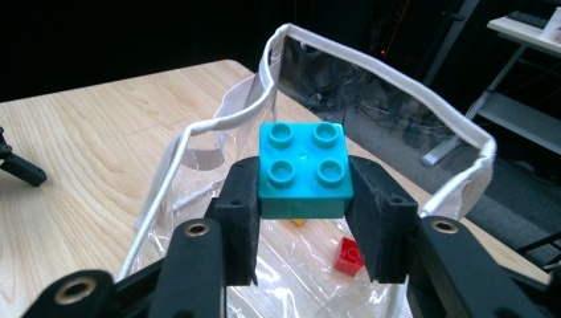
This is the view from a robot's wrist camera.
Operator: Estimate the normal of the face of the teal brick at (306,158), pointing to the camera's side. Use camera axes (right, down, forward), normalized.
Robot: [-0.01, -0.57, -0.82]
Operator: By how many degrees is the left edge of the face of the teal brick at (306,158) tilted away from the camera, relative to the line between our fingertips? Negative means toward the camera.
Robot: 1
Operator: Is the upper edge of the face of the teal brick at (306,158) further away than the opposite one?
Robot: Yes.
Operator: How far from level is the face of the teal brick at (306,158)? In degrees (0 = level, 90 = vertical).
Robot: 18°.
